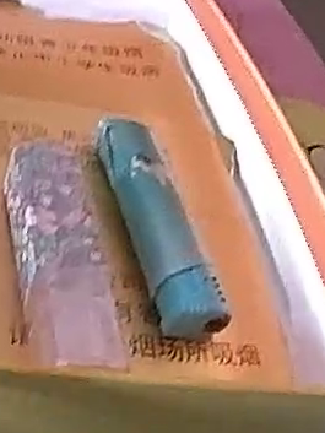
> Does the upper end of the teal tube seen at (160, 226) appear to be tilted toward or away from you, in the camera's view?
Away from me.
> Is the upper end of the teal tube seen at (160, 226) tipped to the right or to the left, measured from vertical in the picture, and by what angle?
22 degrees to the left.
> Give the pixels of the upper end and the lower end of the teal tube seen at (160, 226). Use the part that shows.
(112, 115) and (201, 339)
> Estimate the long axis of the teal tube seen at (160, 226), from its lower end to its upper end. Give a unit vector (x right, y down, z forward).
(-0.31, -0.71, 0.63)
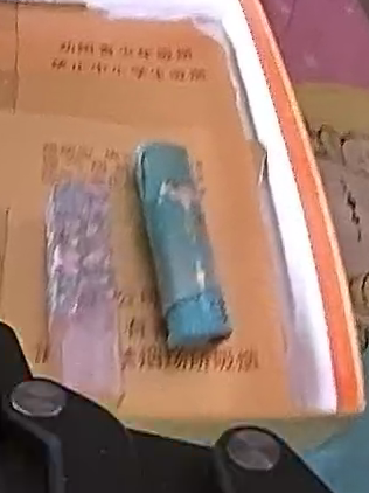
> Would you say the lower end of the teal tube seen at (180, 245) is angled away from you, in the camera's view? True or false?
False.
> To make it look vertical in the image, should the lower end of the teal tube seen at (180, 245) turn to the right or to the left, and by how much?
Turn it 11 degrees to the left.
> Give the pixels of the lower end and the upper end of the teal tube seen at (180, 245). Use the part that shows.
(198, 350) and (157, 140)
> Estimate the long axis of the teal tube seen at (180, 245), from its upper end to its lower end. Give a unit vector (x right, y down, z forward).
(0.19, 0.83, -0.52)
